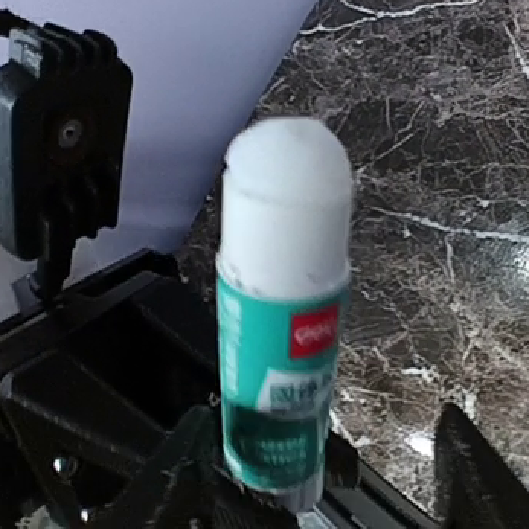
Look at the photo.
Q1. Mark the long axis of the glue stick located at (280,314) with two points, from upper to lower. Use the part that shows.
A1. (294,117) and (269,512)

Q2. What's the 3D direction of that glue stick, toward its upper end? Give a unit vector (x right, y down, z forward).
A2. (0.05, -0.89, -0.45)

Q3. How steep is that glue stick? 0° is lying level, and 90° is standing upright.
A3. 31 degrees

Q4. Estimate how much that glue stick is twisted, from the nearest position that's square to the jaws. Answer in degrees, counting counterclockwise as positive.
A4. -6

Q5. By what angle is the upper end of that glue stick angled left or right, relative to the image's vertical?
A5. 4 degrees right

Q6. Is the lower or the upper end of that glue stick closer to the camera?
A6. upper

